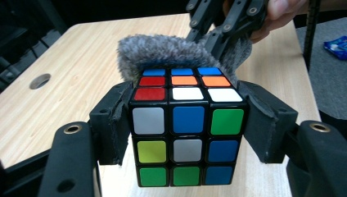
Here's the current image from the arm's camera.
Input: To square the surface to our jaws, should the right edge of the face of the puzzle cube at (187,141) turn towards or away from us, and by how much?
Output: Turn it 2° towards us
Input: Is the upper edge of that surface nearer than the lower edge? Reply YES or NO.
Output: YES
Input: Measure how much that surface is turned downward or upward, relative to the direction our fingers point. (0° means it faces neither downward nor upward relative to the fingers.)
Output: 2° down
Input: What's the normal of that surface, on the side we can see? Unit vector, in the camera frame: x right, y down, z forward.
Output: (0.03, 0.35, -0.93)
